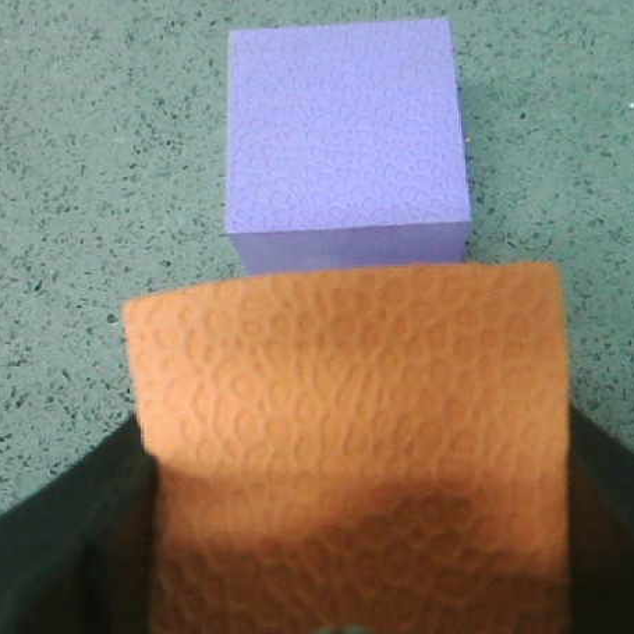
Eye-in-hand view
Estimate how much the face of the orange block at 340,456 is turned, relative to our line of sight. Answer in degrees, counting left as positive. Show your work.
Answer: Normal (right, down, forward): [-0.05, 0.02, -1.00]
Result: 1
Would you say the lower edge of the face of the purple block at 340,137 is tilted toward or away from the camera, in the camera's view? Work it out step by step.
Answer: Normal (right, down, forward): [-0.09, -0.29, -0.95]
Result: toward
